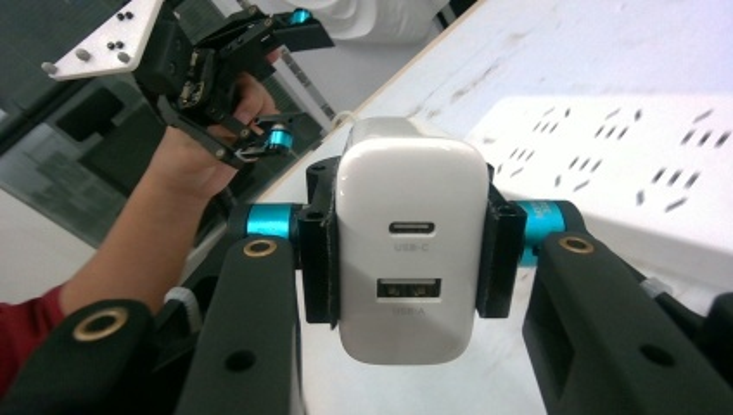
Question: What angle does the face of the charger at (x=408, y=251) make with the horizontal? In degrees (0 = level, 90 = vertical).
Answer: 73 degrees

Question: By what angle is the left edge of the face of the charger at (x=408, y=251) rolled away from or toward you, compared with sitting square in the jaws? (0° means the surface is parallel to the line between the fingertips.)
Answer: away by 1 degree

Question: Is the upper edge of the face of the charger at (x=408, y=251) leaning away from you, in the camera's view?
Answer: no

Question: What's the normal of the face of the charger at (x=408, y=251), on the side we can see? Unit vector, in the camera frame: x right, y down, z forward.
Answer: (-0.01, 0.29, -0.96)

